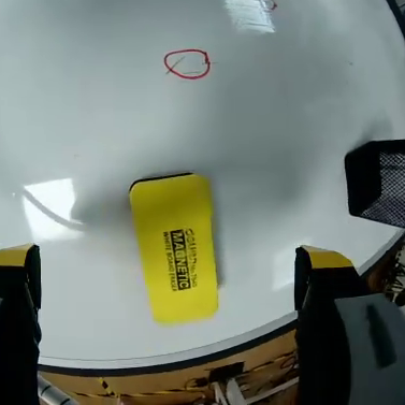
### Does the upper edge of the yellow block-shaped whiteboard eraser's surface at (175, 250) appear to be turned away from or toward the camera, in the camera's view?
Toward.

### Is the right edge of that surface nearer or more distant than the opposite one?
More distant.

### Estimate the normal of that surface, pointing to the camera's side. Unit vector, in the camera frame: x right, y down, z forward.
x=0.25, y=0.18, z=-0.95

